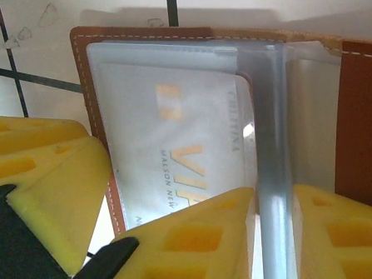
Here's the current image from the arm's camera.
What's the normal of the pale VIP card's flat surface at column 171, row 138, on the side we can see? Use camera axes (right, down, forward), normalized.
[-0.56, 0.44, -0.70]

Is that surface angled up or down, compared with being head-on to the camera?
down

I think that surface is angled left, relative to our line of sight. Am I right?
yes

